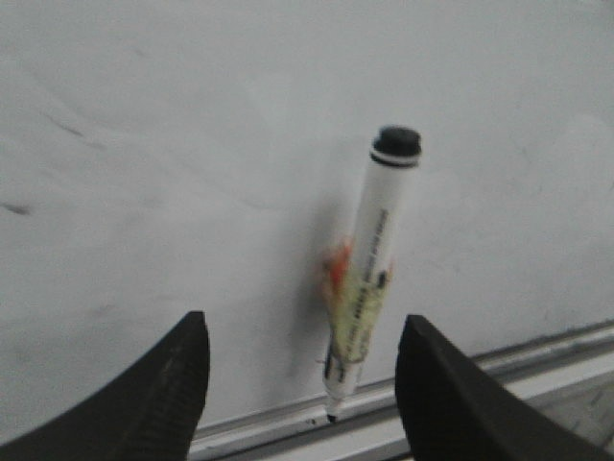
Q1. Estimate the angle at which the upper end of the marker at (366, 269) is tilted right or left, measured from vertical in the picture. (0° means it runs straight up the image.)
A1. 13 degrees right

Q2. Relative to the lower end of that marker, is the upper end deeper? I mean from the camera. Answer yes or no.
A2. no

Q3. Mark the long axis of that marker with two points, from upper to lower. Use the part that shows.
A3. (400, 126) and (330, 421)

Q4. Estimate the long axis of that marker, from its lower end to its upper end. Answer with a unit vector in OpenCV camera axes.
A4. (0.13, -0.83, -0.54)

